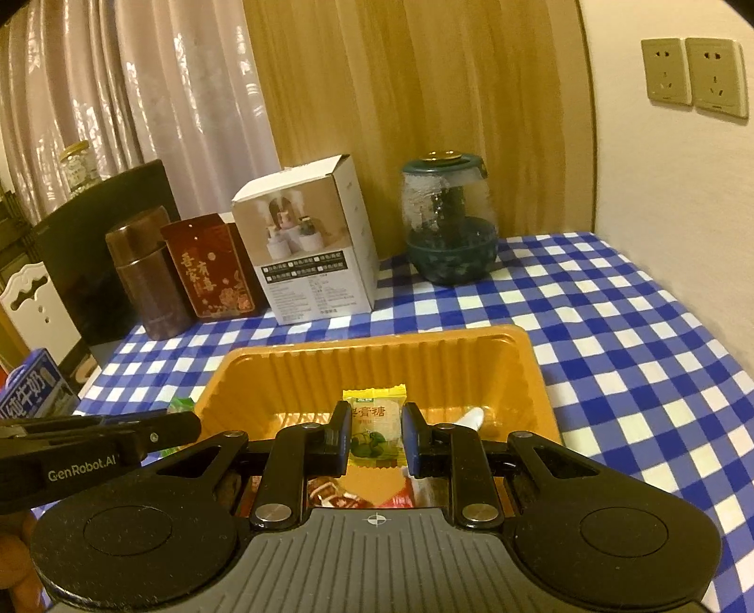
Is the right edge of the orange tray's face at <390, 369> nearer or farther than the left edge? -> nearer
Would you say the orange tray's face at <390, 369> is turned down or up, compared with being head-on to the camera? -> down
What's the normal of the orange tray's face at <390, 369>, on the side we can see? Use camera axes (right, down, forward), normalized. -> (-0.17, 0.31, -0.93)
